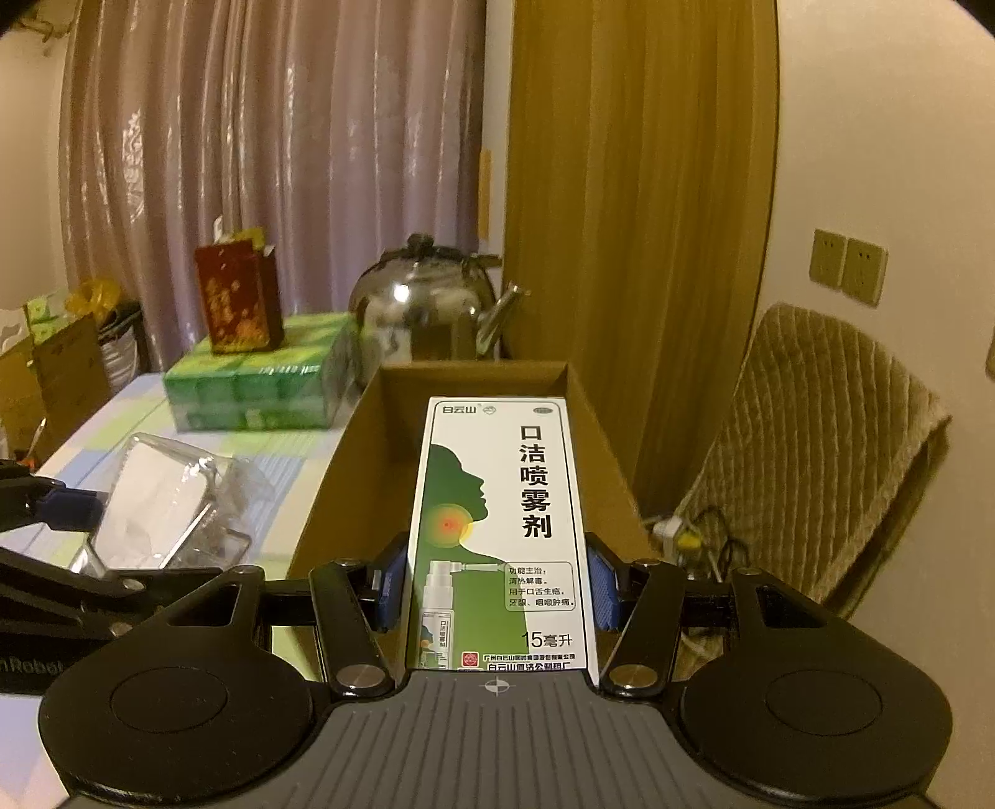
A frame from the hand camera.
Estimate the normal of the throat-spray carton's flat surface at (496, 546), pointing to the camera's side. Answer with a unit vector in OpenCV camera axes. x=0.01, y=-0.74, z=-0.67
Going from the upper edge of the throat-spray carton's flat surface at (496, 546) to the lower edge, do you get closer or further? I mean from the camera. Closer
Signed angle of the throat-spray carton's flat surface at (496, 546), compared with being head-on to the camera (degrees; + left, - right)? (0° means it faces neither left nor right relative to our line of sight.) -1
